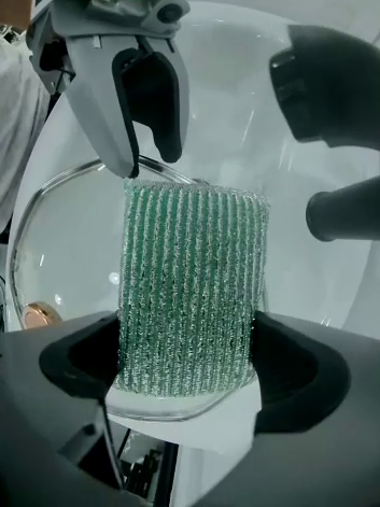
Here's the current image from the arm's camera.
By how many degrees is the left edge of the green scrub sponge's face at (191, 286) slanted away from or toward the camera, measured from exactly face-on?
6° toward the camera
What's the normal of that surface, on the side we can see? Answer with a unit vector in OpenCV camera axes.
x=0.11, y=-0.11, z=-0.99
